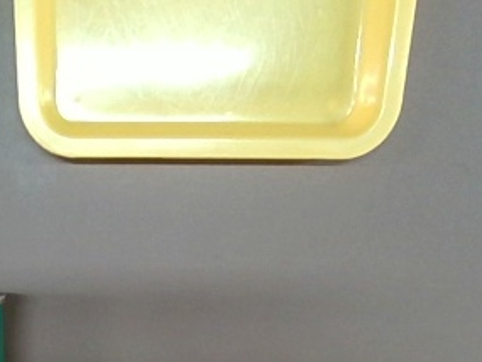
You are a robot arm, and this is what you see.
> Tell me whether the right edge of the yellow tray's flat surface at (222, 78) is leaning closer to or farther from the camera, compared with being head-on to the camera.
Farther from the camera
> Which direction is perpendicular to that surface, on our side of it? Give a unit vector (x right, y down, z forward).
(0.19, 0.02, -0.98)
